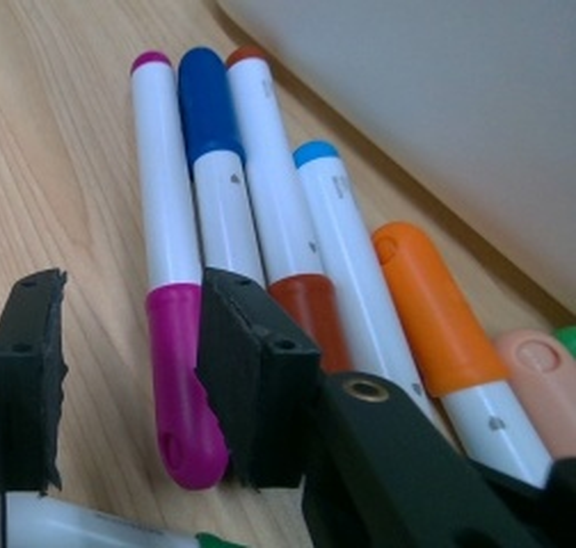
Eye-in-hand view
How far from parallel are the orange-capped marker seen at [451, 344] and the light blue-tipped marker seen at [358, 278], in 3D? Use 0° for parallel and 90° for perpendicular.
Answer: 5 degrees.
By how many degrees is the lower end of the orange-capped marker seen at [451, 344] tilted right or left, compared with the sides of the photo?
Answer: Right by 25 degrees.
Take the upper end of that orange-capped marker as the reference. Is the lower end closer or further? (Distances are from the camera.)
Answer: Closer.
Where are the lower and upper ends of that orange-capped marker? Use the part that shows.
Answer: [519, 489] and [395, 221]
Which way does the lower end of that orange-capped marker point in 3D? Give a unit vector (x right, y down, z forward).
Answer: x=0.29, y=0.90, z=-0.32
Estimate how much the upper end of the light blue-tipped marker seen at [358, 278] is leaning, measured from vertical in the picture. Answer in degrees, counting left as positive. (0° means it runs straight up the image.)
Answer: 19
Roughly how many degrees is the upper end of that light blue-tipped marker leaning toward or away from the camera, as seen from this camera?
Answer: Away by 22 degrees.
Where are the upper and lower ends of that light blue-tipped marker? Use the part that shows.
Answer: [309, 141] and [410, 427]
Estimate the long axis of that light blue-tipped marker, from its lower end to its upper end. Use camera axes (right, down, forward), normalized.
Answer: x=-0.24, y=-0.89, z=0.39
